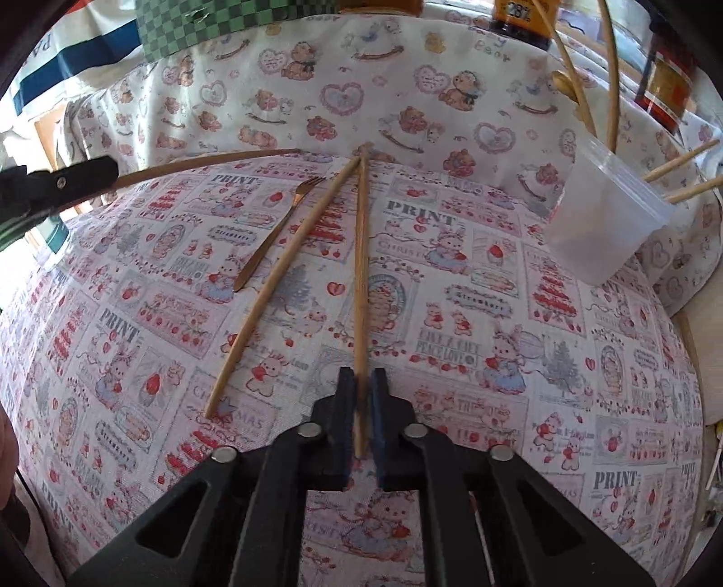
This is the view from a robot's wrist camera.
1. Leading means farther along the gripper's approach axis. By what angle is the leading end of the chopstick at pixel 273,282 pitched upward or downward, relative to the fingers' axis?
Upward by 44 deg
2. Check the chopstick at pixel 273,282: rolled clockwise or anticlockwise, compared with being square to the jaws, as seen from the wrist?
Clockwise
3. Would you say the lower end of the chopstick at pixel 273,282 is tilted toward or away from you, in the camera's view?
Toward me
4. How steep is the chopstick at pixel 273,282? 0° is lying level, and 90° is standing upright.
1 deg
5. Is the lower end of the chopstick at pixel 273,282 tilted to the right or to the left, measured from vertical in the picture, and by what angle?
To the left by 30 deg
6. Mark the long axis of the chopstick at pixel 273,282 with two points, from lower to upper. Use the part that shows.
205,417 and 356,156
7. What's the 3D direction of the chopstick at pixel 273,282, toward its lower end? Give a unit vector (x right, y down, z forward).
x=-0.30, y=0.79, z=-0.53
